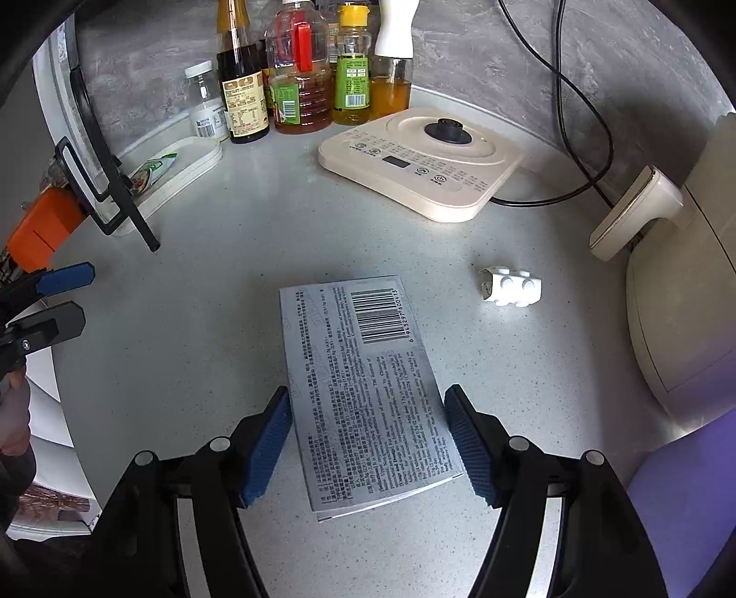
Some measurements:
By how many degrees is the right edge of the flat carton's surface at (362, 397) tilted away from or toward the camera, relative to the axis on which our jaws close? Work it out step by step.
Normal (right, down, forward): (0.09, -0.56, -0.82)
Line between the fingertips: (1.00, 0.00, 0.00)
Result: 5 deg away
